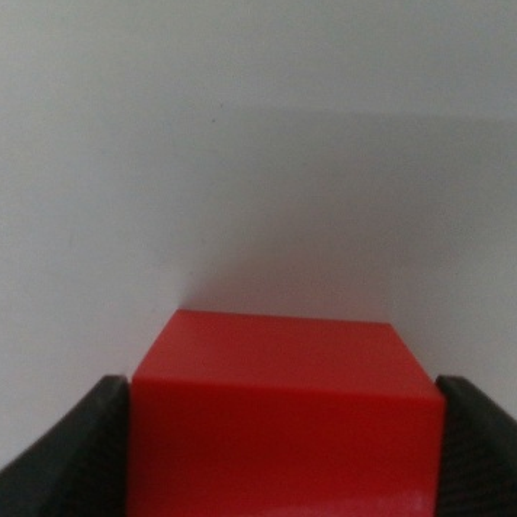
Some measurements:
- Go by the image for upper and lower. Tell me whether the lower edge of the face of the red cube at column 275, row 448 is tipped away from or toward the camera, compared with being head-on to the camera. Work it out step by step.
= Normal (right, down, forward): [0.01, 0.10, -0.99]
Result: Away
